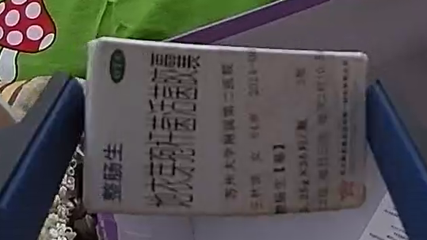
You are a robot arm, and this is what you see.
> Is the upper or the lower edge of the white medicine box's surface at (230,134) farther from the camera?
Lower
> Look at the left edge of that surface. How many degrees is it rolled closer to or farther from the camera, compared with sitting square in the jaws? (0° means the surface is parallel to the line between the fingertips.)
13 deg closer
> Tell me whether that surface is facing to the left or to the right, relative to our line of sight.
Right
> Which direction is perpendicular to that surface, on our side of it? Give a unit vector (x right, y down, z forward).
[0.21, 0.20, -0.96]
